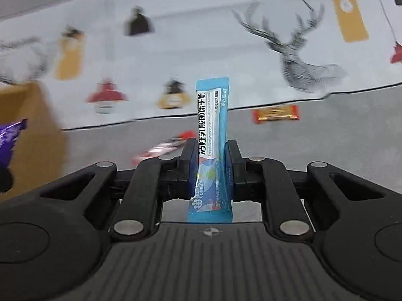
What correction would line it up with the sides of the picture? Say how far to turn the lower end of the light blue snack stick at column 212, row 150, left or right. turn it 1° right
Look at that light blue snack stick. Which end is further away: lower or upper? upper
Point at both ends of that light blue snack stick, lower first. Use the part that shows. column 211, row 223 and column 214, row 77
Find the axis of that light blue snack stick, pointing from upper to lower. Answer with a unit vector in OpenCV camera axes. (-0.04, 0.76, -0.65)
